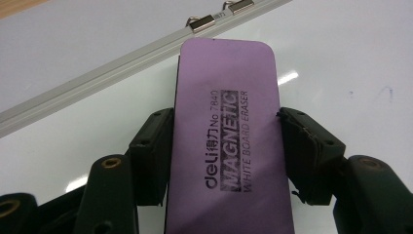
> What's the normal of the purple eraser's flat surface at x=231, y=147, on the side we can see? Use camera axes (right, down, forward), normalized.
[0.06, -0.38, -0.92]
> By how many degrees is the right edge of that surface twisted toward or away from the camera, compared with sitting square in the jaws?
3° away
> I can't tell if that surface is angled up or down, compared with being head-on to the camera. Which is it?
Up
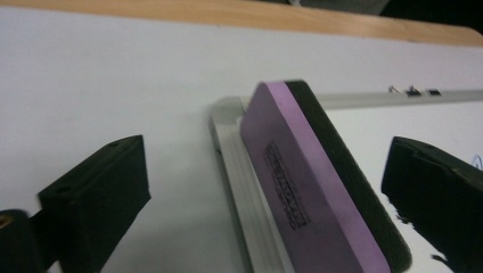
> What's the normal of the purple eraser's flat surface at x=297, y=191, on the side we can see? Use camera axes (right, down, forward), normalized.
[-0.89, 0.11, -0.44]
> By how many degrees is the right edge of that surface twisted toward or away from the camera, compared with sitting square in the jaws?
63° toward
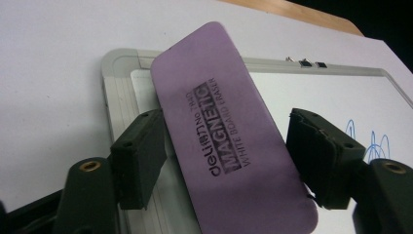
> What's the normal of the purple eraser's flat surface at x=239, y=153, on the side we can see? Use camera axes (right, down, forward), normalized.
[-0.35, -0.18, -0.92]
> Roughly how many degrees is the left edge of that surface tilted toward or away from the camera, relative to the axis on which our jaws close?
20° away
